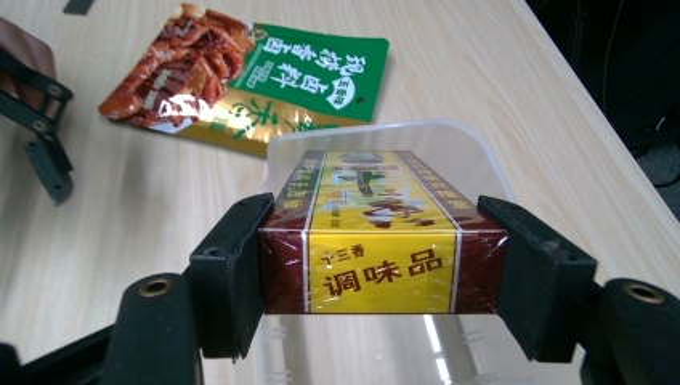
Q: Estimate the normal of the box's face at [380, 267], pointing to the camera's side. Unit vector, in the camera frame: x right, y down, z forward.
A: (0.02, 0.28, -0.96)
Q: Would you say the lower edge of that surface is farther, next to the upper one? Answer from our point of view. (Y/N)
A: Y
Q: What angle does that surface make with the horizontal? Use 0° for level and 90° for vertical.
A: 45°
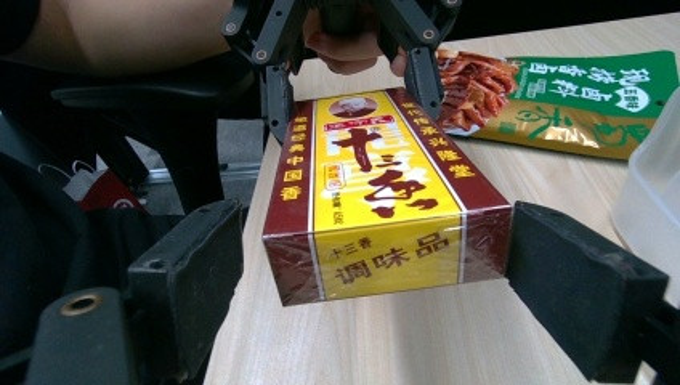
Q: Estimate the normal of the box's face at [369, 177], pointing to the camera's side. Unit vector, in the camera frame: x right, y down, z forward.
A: (-0.10, -0.83, -0.54)
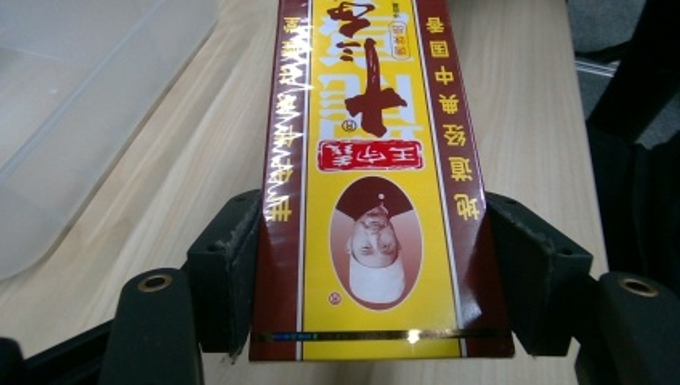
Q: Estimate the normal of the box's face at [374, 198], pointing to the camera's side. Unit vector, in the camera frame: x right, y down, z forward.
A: (0.01, -0.42, -0.91)
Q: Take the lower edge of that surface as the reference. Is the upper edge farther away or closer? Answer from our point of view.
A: farther away
